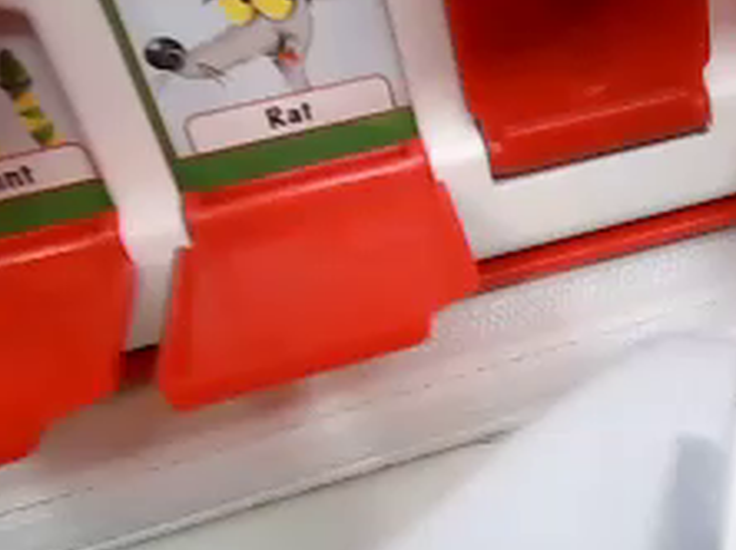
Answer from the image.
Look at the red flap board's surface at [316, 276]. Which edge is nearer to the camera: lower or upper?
The lower edge.
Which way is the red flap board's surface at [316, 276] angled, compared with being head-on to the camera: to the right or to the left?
To the left.
